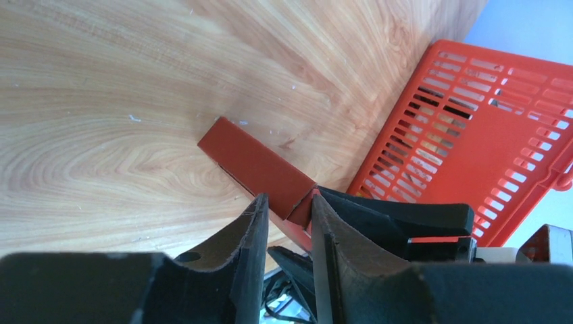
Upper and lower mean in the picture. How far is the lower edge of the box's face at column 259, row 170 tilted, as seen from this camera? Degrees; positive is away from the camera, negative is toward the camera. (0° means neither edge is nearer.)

-23

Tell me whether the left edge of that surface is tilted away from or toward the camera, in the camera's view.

Away

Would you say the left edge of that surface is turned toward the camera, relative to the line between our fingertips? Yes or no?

No

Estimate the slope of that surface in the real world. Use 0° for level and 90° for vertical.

88 deg

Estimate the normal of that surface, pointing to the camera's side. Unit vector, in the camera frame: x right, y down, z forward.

x=-0.29, y=-0.39, z=-0.88

